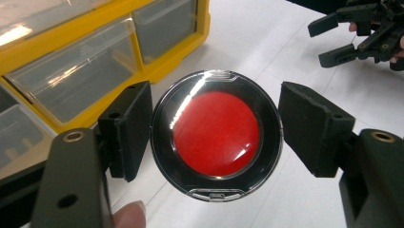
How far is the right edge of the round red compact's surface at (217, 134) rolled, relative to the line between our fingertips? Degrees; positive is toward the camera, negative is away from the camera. -1
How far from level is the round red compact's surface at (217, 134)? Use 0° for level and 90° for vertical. 22°.
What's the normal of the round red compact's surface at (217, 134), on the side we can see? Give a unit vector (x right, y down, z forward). x=0.01, y=-0.23, z=-0.97
